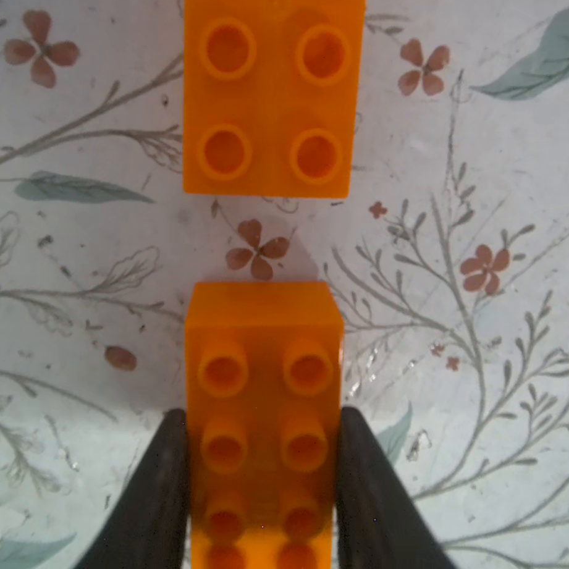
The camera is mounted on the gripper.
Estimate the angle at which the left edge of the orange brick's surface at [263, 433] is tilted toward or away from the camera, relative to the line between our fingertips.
toward the camera by 2°

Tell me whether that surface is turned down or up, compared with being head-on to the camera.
down

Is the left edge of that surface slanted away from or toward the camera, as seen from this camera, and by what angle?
toward the camera by 2°

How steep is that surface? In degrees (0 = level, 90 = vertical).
3°

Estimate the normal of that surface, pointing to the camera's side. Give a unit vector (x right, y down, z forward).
x=0.08, y=0.35, z=-0.93

